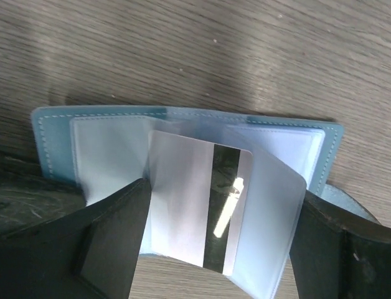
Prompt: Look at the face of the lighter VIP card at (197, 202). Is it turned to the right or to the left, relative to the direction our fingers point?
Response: To the left.

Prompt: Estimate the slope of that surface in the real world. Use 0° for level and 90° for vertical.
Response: 27°.

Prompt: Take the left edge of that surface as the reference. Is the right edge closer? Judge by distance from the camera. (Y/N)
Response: Y

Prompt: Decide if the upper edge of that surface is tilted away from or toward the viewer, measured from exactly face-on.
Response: Toward the viewer.

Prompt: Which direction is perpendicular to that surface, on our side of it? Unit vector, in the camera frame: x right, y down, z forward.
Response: (-0.34, 0.22, -0.91)

